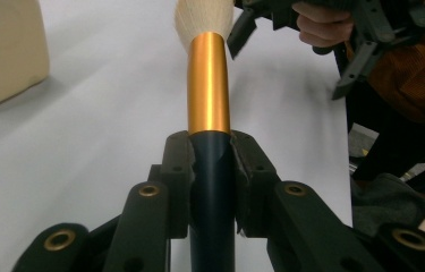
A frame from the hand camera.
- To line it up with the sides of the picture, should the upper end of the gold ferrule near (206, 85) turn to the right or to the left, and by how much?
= 0°
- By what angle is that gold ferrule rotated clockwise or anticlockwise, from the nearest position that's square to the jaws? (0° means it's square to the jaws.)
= Clockwise by 2°
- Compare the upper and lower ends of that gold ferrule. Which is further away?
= The upper end
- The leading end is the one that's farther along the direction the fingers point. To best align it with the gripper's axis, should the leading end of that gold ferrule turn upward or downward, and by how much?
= Turn it downward by 56°
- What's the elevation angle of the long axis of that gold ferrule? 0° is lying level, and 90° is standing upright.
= 26°
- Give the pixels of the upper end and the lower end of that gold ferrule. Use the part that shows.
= (206, 32) and (207, 134)
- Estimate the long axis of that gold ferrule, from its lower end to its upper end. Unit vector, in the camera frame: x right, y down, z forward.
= [-0.01, -0.96, 0.29]
